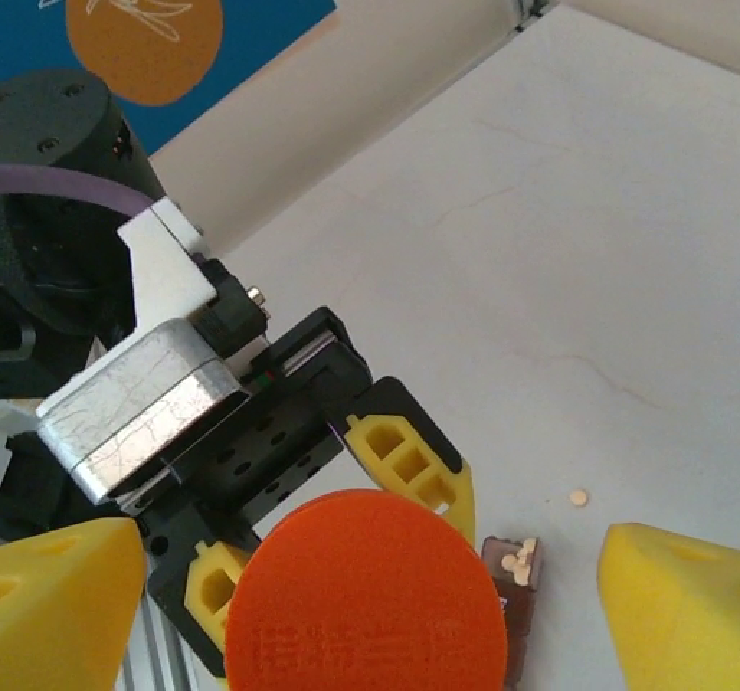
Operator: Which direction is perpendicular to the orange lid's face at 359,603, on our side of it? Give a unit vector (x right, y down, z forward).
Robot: (0.07, -0.22, -0.97)
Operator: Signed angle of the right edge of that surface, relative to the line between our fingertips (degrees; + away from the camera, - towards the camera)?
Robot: 4
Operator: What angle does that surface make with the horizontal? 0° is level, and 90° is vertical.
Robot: 34°
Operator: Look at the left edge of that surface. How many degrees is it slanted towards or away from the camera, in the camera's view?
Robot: towards by 3°
